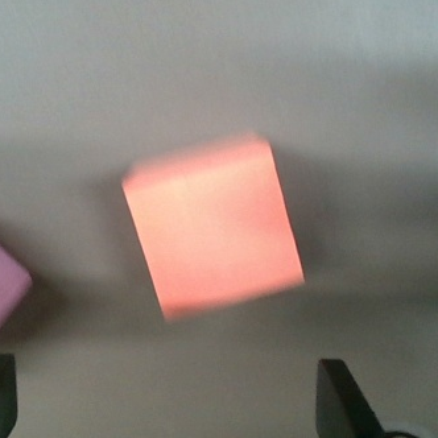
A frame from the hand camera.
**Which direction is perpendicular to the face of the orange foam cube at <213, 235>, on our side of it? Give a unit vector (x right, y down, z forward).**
x=0.08, y=0.23, z=-0.97

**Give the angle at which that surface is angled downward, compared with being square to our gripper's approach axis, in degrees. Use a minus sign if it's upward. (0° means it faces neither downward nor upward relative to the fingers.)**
5

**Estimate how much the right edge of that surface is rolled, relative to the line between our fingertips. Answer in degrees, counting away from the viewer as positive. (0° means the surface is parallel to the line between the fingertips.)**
3

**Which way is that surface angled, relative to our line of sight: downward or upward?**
Downward

